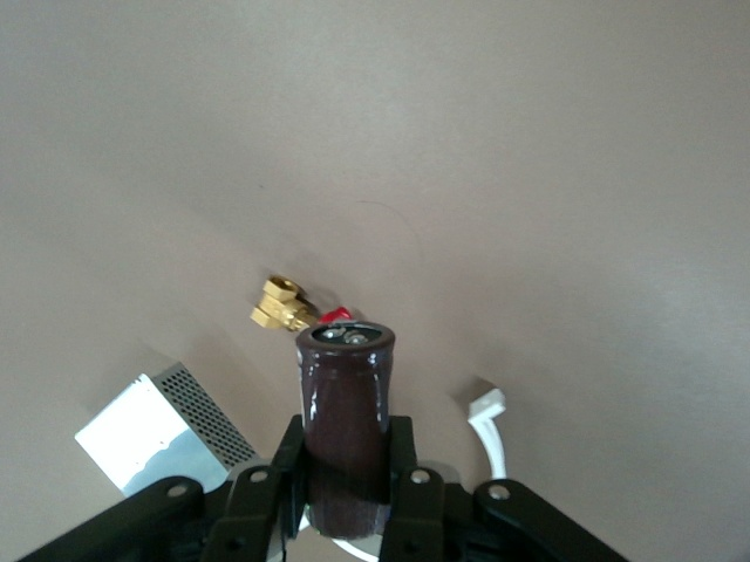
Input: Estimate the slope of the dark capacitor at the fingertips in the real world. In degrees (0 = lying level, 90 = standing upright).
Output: 1 degree
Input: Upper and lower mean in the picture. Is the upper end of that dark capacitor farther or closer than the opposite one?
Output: Closer
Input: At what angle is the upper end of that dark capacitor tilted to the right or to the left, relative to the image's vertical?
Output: To the left by 3 degrees
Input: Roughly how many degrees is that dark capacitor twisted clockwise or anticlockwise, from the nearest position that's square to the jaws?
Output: 0 degrees
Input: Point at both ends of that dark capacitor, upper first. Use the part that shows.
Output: (342,322) and (351,538)
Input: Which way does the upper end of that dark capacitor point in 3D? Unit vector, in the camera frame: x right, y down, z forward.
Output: x=-0.03, y=-0.99, z=-0.17
